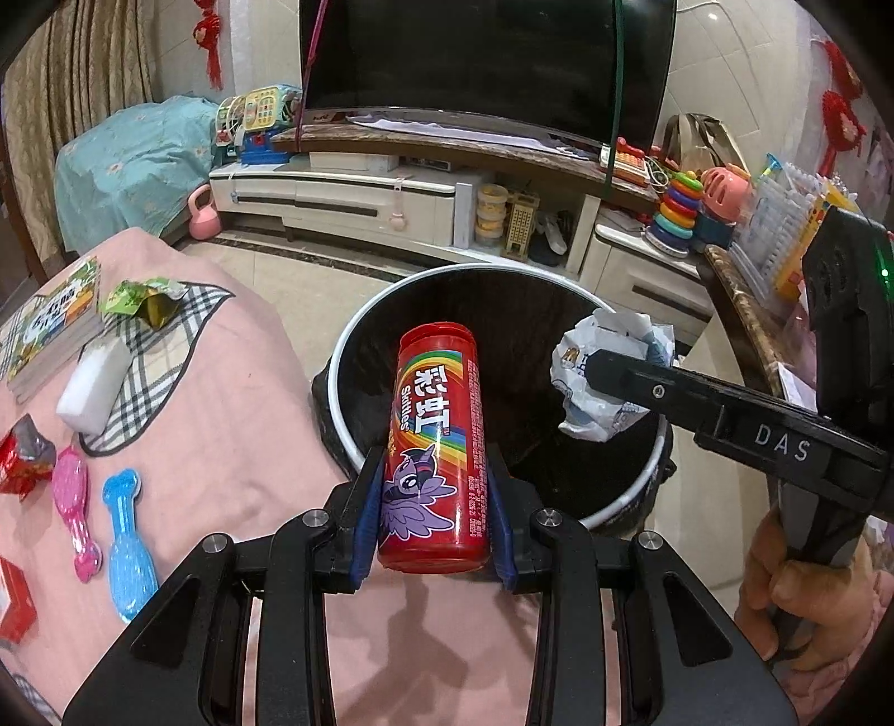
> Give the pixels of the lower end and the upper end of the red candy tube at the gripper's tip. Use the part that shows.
(431, 573) and (438, 322)
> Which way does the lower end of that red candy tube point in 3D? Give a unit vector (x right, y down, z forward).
(0.00, 0.78, -0.63)
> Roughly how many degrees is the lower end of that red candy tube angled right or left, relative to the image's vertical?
left by 2 deg
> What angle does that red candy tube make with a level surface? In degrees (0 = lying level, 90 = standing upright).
1 deg
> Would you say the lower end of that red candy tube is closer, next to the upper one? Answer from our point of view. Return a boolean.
true
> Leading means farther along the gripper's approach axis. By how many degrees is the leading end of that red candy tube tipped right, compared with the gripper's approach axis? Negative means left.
3
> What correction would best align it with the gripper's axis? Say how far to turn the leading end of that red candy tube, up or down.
turn it down by 36 deg
